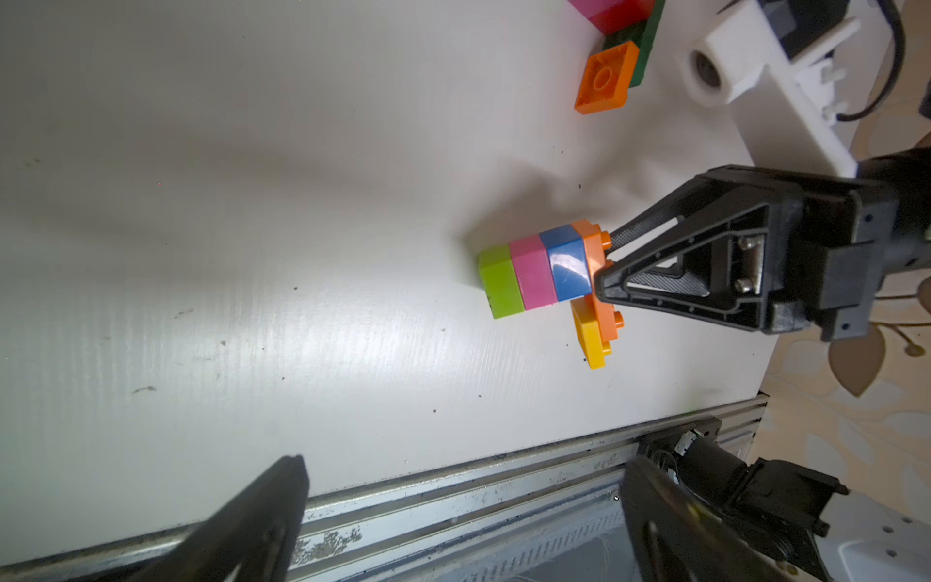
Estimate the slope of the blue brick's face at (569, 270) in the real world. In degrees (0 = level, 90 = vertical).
24°.
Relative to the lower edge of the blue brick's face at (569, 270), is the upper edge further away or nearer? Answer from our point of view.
Nearer.
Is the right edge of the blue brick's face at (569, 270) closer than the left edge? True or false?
False.
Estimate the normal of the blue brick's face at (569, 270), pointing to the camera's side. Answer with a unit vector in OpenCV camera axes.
(0.09, 0.30, -0.95)
